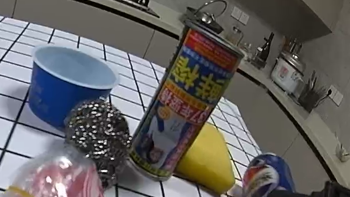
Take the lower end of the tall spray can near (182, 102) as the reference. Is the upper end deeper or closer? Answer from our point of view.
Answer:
closer
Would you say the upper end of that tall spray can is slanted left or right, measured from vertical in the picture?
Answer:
right
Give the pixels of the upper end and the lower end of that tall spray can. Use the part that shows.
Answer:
(218, 32) and (140, 170)
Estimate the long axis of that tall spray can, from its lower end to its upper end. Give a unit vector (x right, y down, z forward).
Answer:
(0.50, -0.82, -0.28)
